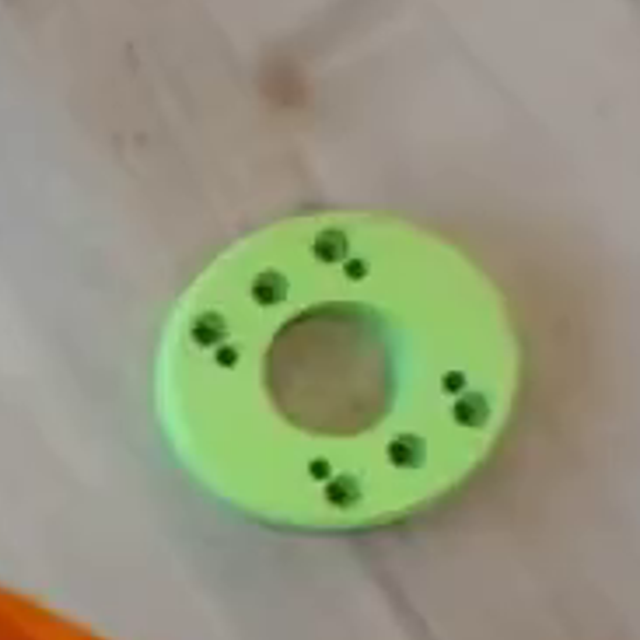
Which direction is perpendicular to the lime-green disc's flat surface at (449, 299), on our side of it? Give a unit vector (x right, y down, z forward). (0.32, -0.28, -0.91)
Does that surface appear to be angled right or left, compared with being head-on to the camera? right
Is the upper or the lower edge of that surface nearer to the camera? lower
